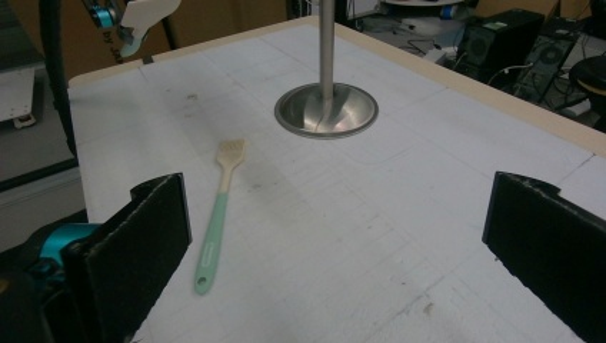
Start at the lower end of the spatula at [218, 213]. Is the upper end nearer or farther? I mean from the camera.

farther

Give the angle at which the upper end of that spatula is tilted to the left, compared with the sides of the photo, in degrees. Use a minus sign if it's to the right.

-12

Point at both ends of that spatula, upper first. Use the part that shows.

[234, 138] and [201, 293]

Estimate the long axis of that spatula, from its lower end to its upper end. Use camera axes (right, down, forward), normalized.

[-0.04, -0.67, 0.74]

